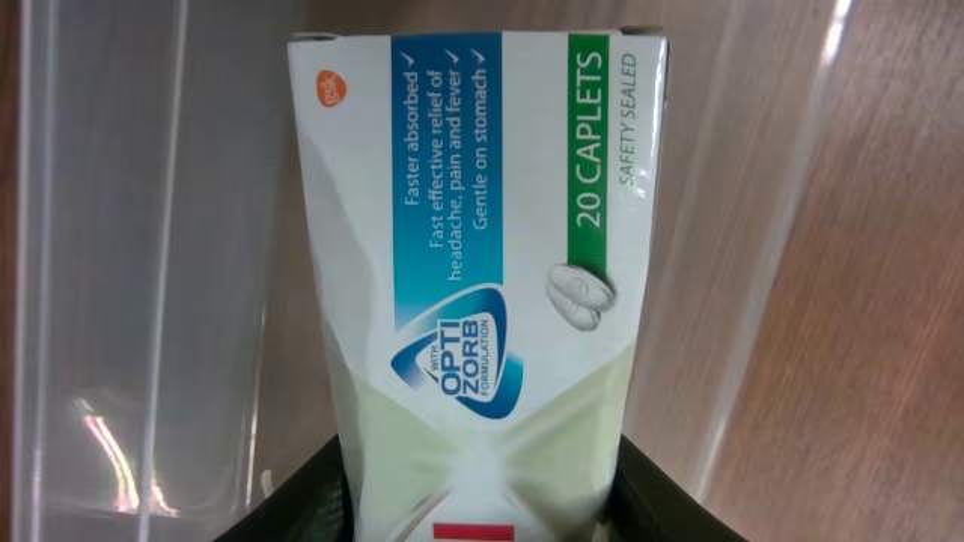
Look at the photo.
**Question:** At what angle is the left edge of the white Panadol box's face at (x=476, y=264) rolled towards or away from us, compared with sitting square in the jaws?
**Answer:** Away by 4°.

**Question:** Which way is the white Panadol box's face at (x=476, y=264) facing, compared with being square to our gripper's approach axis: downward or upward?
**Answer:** Up.

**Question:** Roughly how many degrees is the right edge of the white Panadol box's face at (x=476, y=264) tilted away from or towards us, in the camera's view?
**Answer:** Towards by 4°.

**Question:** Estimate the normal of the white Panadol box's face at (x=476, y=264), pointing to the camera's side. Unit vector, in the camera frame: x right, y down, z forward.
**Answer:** (-0.06, 0.12, -0.99)

